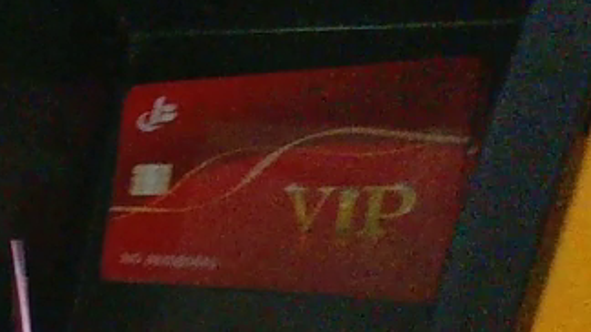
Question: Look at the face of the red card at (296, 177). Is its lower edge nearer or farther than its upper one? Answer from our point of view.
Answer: Nearer.

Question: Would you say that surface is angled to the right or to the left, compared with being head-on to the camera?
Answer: Left.

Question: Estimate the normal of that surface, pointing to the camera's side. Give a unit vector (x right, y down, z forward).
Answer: [-0.22, -0.31, -0.93]

